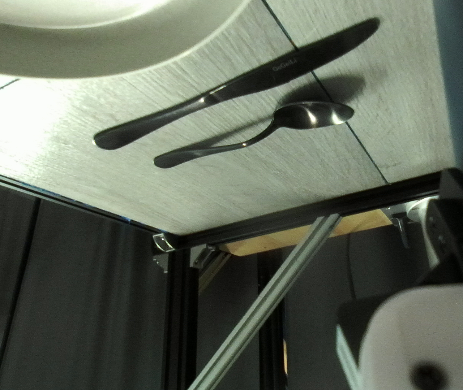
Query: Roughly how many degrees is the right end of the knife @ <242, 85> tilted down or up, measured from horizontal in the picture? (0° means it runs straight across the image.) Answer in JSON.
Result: {"direction": "up", "degrees": 22}
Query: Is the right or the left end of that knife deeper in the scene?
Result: the left end
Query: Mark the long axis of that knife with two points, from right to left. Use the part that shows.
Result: <381, 29> and <95, 145>
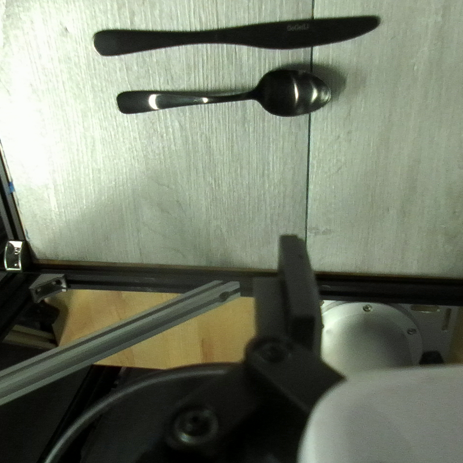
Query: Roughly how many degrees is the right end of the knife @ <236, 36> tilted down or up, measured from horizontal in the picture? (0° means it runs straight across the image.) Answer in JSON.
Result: {"direction": "up", "degrees": 3}
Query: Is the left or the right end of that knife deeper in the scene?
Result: the left end
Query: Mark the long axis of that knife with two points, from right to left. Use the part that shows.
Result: <378, 29> and <93, 43>
